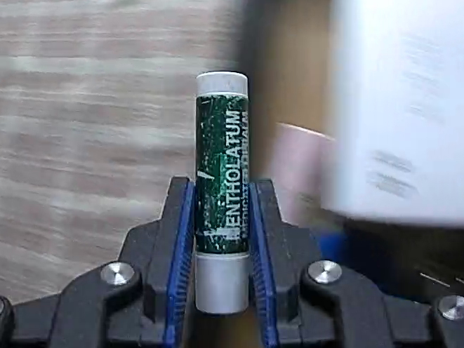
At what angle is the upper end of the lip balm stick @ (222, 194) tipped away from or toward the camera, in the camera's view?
7 deg toward
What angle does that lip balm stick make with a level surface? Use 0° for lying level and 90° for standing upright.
9 deg
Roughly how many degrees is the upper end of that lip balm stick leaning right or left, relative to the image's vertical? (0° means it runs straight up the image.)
1 deg right
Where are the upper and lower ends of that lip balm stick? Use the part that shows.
(223, 71) and (221, 316)
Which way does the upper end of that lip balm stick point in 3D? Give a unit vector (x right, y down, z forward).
(0.01, -1.00, -0.06)
